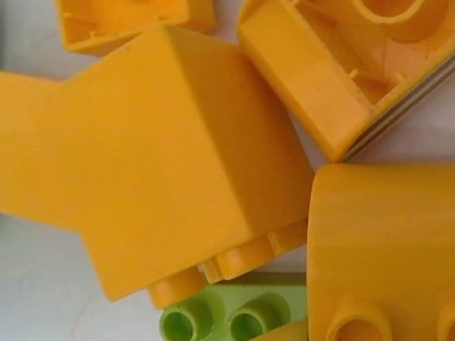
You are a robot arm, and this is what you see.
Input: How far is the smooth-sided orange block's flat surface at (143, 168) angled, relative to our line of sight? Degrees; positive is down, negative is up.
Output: 5
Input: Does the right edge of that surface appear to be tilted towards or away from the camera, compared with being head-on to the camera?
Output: Towards
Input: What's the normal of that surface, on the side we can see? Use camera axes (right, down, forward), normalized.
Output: x=-0.58, y=0.07, z=-0.81
